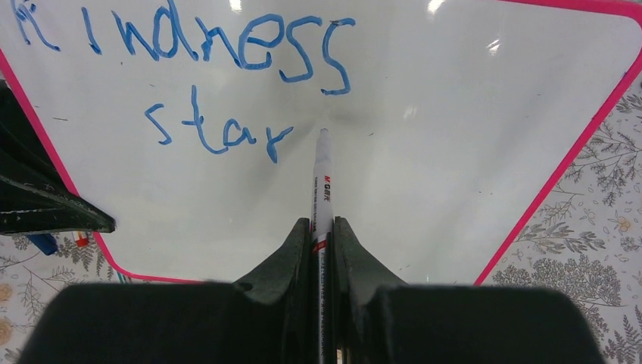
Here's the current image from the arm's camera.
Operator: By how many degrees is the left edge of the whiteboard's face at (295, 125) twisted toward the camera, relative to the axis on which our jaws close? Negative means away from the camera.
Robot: -3
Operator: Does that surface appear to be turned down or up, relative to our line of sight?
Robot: down
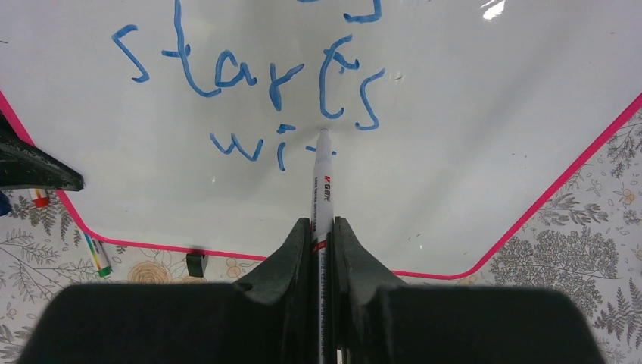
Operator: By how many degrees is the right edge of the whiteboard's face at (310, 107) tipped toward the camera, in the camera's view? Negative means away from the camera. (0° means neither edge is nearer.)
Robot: 4
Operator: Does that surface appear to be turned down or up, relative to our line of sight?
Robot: down
